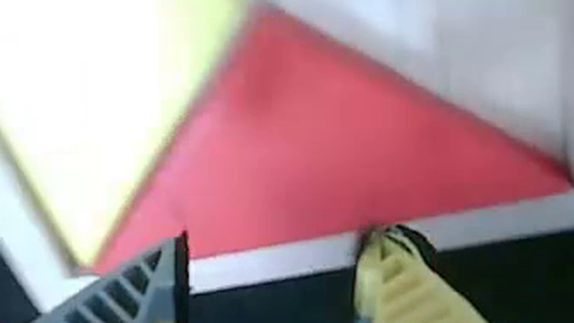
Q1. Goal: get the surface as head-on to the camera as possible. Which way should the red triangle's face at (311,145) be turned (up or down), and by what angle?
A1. turn it up by 34°

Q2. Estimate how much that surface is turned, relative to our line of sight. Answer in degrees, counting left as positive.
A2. -4

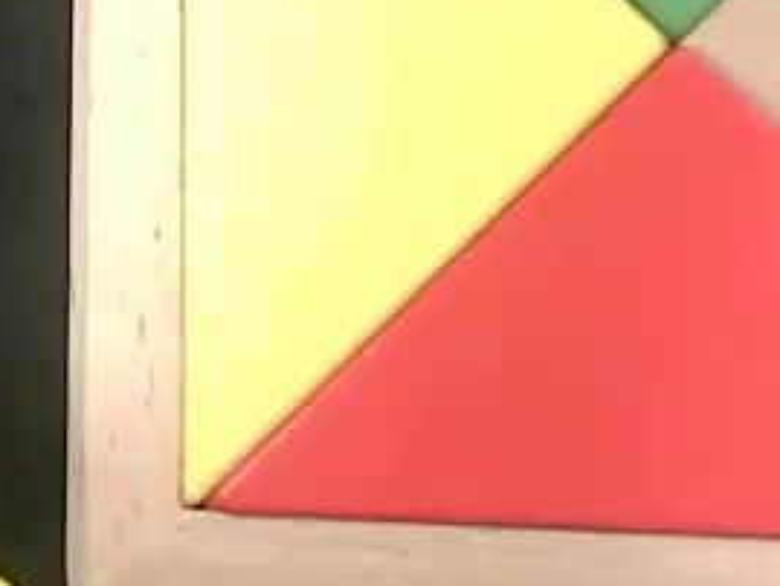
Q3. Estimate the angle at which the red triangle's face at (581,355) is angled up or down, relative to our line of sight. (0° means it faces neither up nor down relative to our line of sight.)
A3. up by 2°

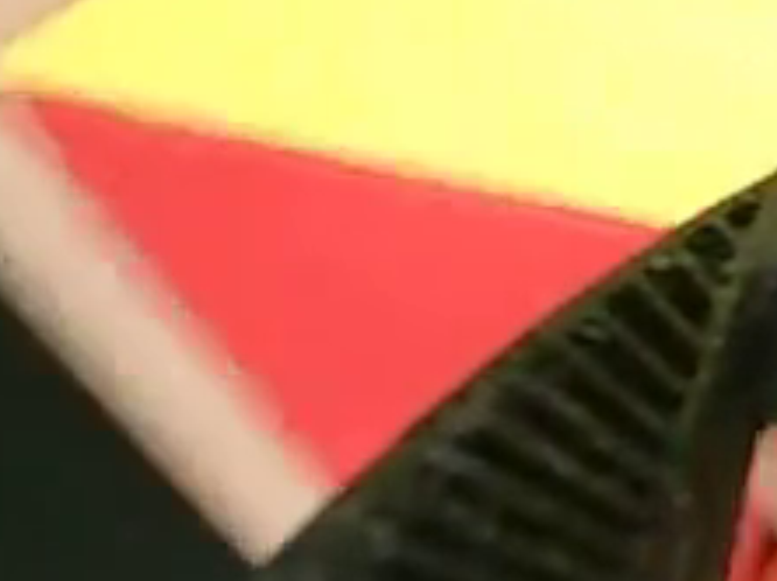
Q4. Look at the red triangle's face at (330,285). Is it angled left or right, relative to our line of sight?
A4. left

